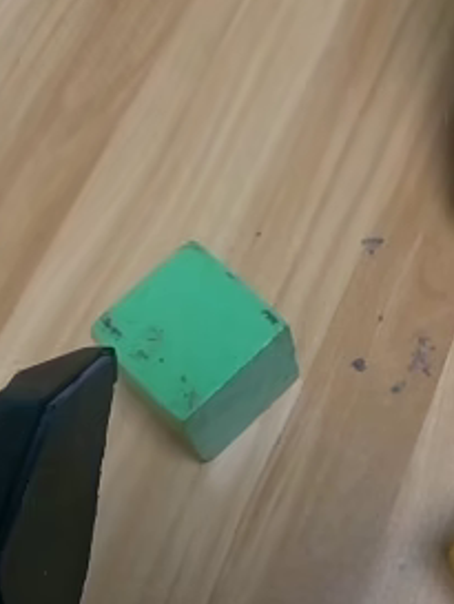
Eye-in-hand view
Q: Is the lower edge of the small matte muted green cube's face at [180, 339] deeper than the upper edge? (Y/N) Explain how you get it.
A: Normal (right, down, forward): [-0.14, -0.43, -0.89]
Result: N
